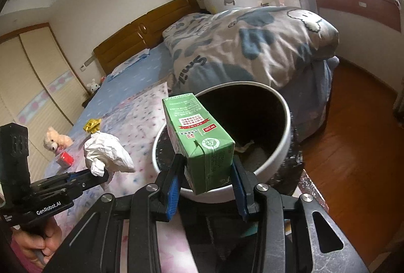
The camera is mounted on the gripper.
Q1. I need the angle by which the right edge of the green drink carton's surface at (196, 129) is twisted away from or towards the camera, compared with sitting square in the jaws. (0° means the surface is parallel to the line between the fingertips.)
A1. towards by 3 deg

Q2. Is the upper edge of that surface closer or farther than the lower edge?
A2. farther

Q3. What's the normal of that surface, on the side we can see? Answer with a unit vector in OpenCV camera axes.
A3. (-0.07, -0.75, -0.66)

